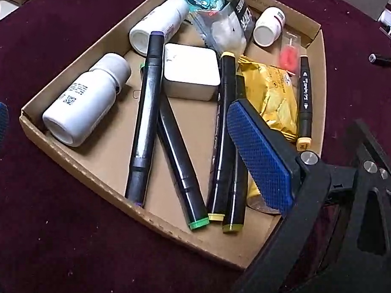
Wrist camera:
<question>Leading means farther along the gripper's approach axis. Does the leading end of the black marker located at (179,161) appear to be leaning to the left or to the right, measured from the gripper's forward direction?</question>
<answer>Left</answer>
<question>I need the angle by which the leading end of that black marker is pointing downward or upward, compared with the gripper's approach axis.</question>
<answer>29 deg up</answer>
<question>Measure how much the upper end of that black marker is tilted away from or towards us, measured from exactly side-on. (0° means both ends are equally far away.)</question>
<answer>13 deg away</answer>
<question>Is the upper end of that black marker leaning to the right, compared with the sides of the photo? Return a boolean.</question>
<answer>False</answer>
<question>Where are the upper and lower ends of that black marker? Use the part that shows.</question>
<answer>(157,94) and (199,227)</answer>
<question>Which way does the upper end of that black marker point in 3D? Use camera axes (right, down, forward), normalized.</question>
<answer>x=-0.34, y=-0.91, z=0.25</answer>
